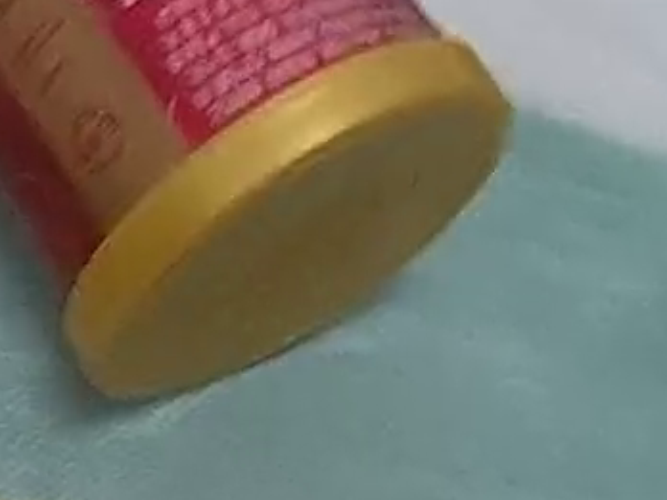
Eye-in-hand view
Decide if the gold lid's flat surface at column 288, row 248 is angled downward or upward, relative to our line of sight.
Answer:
Downward
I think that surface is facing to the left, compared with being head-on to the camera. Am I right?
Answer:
No
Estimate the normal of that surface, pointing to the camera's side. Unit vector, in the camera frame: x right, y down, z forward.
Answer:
[0.53, 0.79, -0.31]
